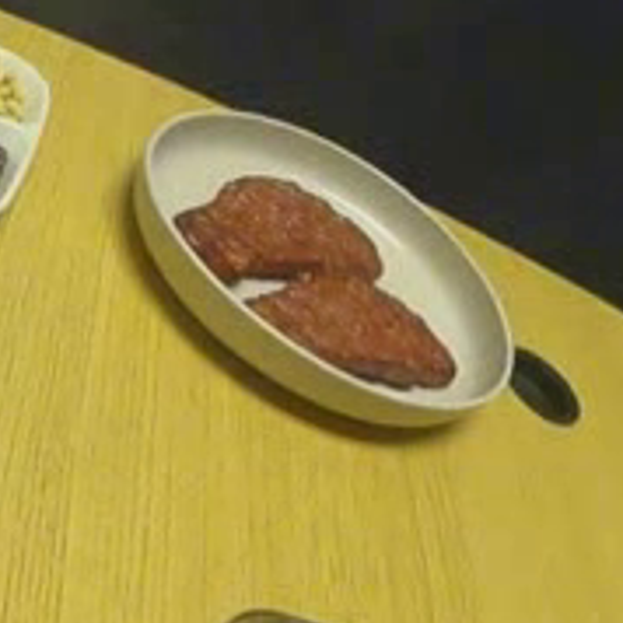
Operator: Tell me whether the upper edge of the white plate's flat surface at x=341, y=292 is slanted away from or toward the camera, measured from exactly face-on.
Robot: Away
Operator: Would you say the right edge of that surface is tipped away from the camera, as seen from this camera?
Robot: Yes
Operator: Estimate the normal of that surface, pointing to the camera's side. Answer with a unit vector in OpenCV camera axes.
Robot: [0.60, -0.64, -0.48]
